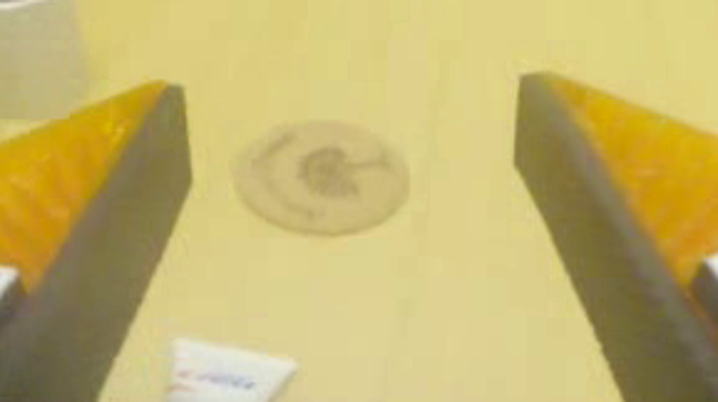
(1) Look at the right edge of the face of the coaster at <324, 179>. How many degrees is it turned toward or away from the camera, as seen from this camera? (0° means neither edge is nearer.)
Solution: Away from the camera by 8 deg.
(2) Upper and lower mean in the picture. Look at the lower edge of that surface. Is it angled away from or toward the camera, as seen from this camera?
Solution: Toward the camera.
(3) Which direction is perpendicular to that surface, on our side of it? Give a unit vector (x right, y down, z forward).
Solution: x=0.14, y=-0.52, z=-0.84
